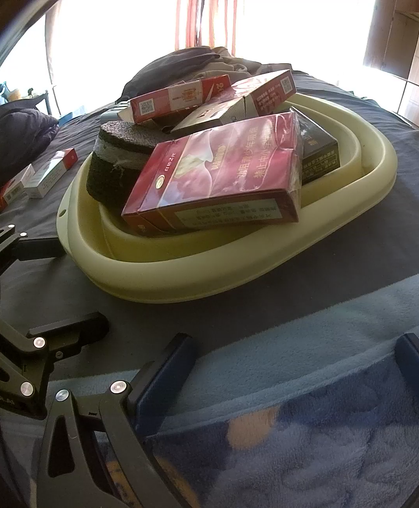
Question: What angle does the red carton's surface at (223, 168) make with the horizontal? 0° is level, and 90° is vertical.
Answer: 16°

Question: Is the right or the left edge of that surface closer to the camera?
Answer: Right

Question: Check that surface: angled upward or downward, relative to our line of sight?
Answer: Up

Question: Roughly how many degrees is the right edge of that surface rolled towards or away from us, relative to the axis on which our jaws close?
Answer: Towards by 8°

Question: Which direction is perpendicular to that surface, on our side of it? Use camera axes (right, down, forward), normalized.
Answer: [-0.42, -0.47, -0.78]

